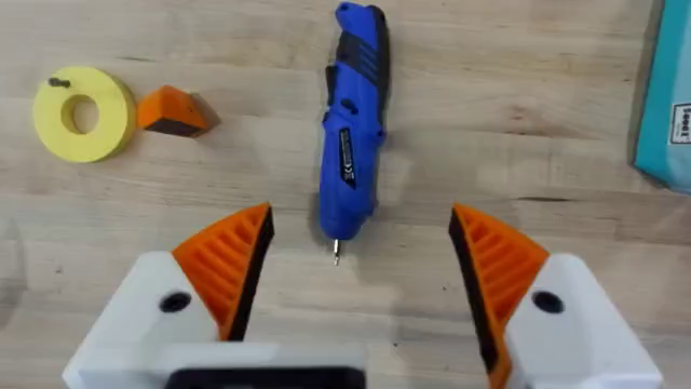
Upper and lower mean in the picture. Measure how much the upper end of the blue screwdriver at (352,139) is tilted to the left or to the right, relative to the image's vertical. To the right by 6°.
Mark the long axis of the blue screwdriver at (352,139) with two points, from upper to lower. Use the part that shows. (365,4) and (340,264)
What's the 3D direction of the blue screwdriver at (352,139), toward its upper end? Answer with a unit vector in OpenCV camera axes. x=0.10, y=-0.99, z=-0.03
